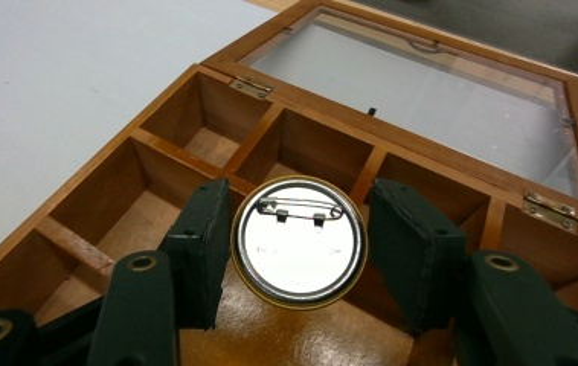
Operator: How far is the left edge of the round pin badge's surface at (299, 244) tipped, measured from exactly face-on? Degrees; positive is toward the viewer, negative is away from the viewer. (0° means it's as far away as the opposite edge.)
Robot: 3
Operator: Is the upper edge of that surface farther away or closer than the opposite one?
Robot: Farther away
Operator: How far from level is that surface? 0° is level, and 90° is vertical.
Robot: 7°
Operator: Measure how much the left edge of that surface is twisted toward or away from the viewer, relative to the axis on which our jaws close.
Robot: Away by 2°
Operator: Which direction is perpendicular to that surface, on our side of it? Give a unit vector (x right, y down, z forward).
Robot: (0.03, -0.43, -0.90)
